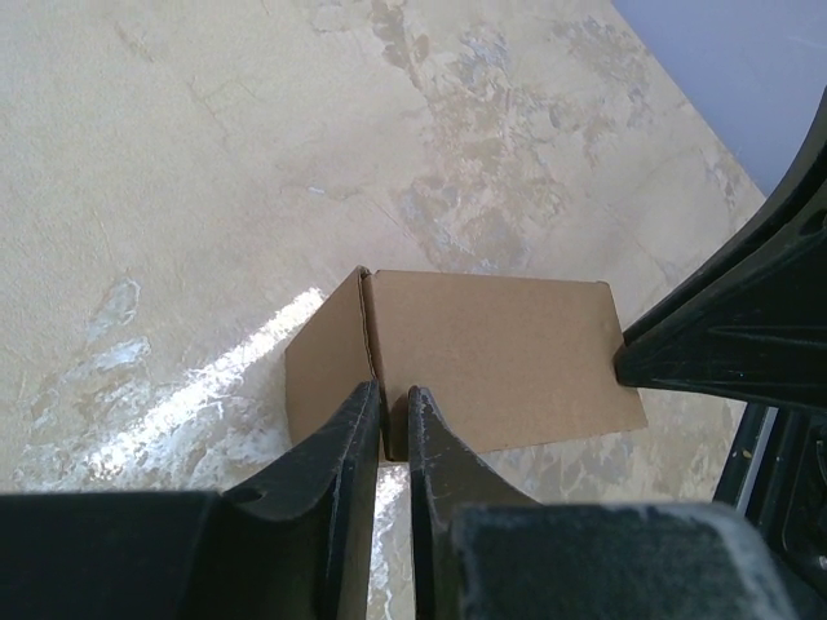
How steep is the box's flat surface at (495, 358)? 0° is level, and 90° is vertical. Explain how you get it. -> Normal (right, down, forward): (0.43, -0.32, -0.84)
Up: (0.44, -0.32, -0.84)
Result: 1 degree.
